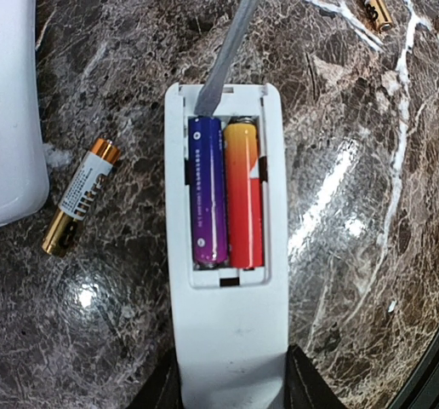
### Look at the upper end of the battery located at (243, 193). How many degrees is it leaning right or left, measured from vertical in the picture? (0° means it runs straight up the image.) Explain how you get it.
Ends: upper (238, 118); lower (248, 268)
Result: 4 deg left

